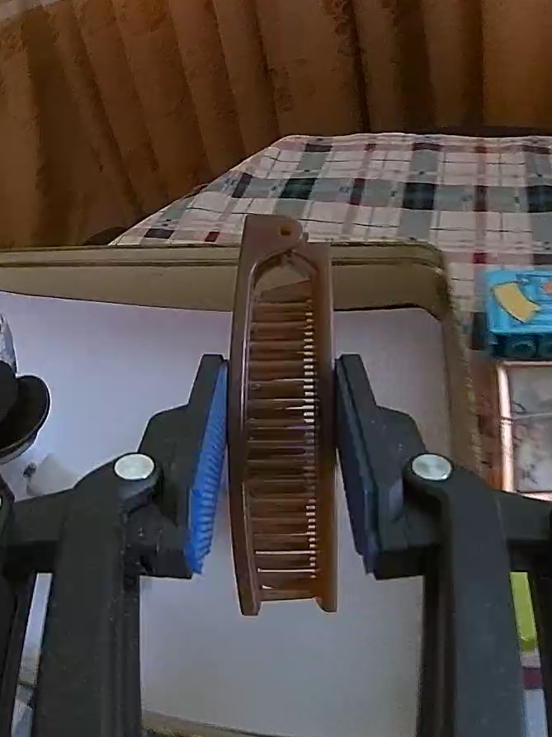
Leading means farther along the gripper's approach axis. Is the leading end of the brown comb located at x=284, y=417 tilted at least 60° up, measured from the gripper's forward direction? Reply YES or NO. NO
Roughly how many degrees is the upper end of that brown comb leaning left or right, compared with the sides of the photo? 1° right
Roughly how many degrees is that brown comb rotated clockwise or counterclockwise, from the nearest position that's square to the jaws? 1° clockwise
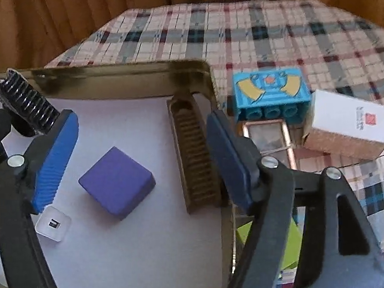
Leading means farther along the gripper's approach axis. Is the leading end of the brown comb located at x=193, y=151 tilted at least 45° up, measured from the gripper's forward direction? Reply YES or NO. NO
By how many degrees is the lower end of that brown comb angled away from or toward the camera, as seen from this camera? 28° toward
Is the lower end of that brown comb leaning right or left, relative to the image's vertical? right
